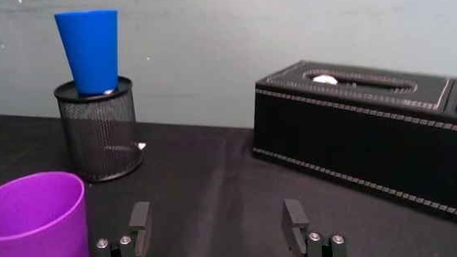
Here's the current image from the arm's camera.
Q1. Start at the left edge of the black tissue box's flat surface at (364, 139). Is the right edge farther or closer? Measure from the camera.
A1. closer

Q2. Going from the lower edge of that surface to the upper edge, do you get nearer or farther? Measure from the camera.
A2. nearer

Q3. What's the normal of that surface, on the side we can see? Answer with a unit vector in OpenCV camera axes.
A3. x=-0.57, y=0.38, z=-0.73

